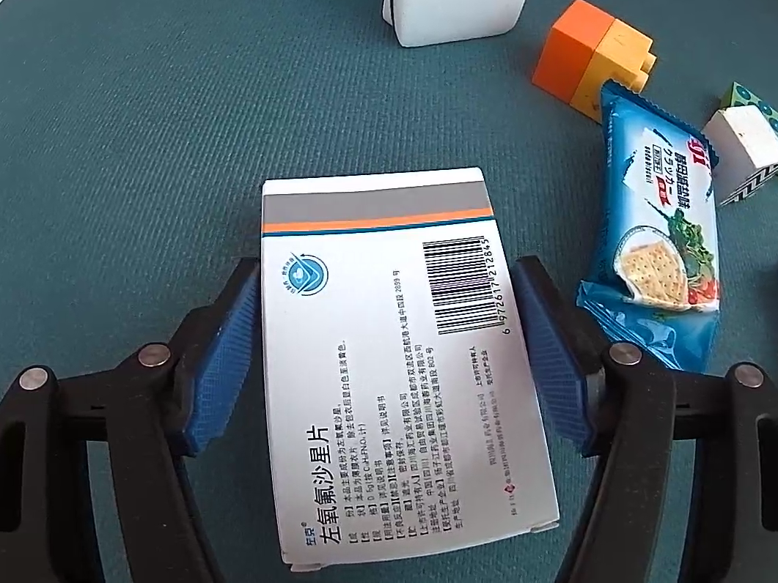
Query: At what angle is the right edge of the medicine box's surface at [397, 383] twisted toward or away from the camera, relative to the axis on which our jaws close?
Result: away from the camera by 3°
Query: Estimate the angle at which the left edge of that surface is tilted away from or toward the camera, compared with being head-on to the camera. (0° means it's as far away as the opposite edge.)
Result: toward the camera by 5°
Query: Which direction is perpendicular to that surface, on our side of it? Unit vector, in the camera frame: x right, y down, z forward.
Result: x=0.06, y=-0.25, z=-0.97
